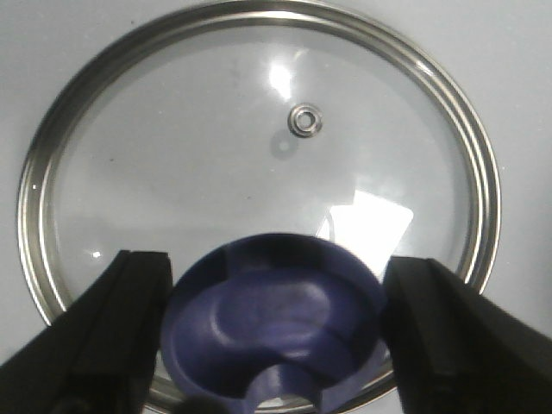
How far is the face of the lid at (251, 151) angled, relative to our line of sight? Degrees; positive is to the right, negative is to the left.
1
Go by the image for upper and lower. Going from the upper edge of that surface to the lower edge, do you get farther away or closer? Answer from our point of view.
Farther away.
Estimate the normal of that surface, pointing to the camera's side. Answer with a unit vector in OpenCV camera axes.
x=0.07, y=0.38, z=-0.92
